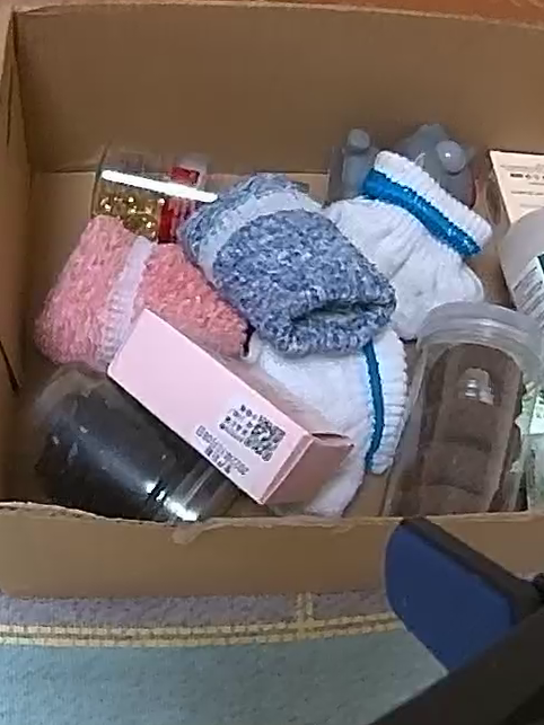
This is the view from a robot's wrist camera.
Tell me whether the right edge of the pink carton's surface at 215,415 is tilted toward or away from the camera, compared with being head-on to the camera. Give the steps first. Normal (right, down, forward): [-0.45, -0.15, -0.88]
Result: Toward
